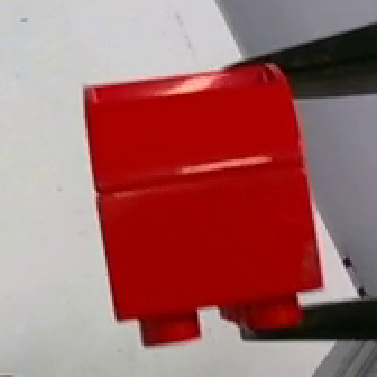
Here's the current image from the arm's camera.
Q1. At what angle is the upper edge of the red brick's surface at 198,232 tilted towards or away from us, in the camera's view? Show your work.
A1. Normal (right, down, forward): (0.07, -0.08, -0.99)
Result: 2 degrees away

